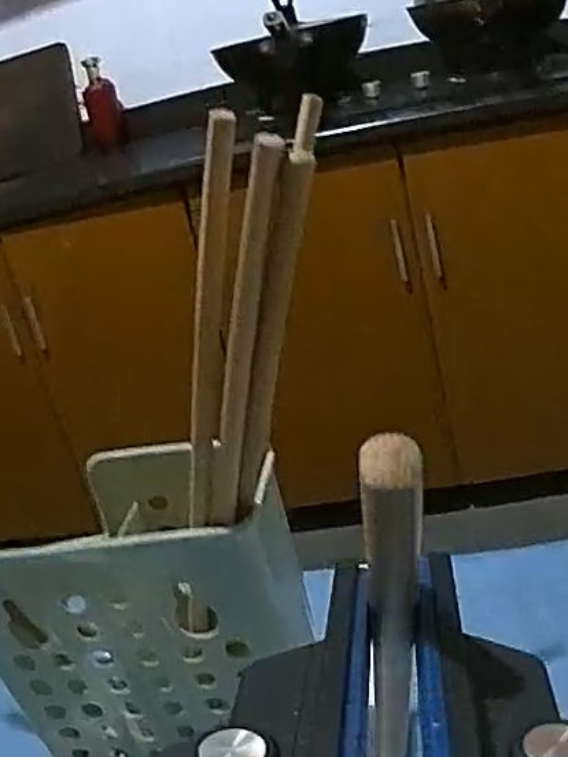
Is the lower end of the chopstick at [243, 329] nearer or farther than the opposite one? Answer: farther
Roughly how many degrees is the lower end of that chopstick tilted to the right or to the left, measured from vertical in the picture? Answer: to the left by 7°
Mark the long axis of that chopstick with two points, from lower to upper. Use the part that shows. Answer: [222, 525] and [270, 133]
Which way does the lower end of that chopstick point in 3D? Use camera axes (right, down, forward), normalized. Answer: (-0.12, 0.81, 0.57)
